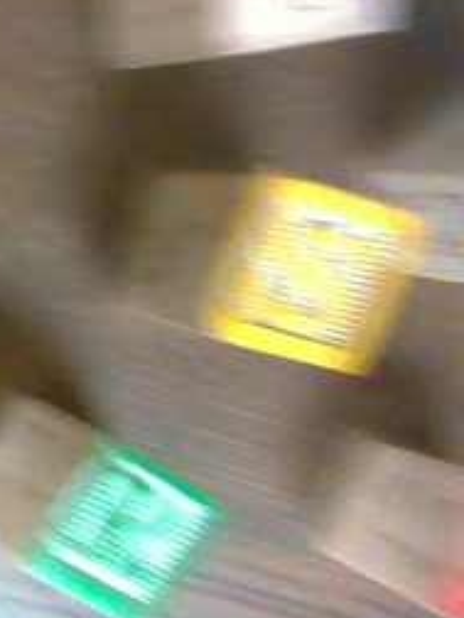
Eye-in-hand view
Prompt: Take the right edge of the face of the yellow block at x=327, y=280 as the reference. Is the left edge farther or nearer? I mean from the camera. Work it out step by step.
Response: Normal (right, down, forward): [0.62, 0.29, -0.73]
Result: nearer

